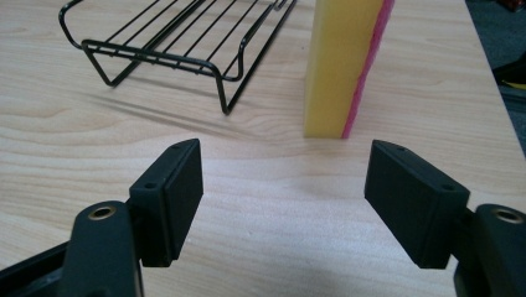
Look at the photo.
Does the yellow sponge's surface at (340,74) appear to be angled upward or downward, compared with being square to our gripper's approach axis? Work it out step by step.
Normal (right, down, forward): x=-0.13, y=0.80, z=-0.58
Fingers: x=-0.01, y=-0.31, z=0.95
Result: Down.
